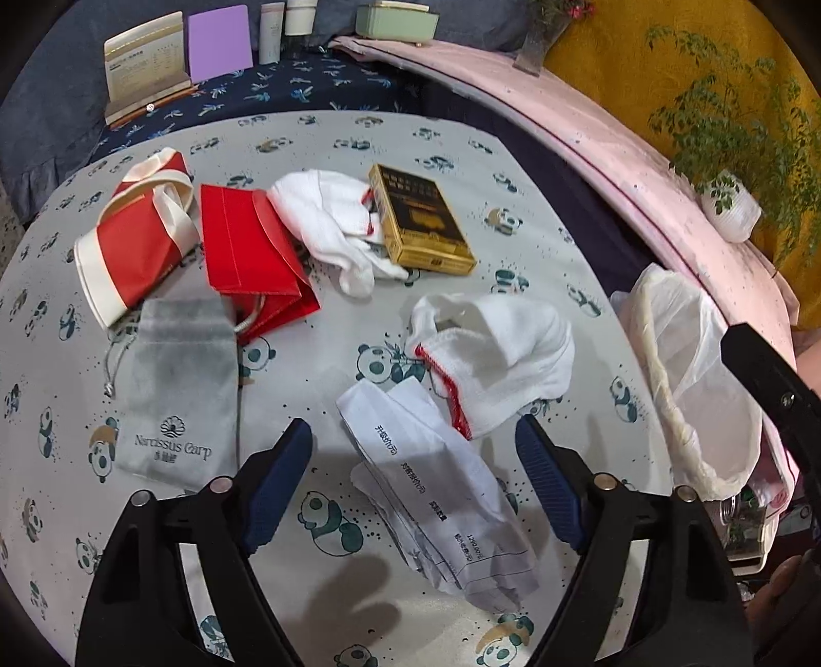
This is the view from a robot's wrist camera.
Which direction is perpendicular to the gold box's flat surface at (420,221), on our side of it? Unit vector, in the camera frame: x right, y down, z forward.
[0.43, -0.52, -0.74]
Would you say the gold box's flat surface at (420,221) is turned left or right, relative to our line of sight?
right
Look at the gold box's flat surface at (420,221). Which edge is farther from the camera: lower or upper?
upper
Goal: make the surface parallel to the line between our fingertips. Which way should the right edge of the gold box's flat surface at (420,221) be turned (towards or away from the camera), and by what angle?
turn it 25 degrees towards the camera
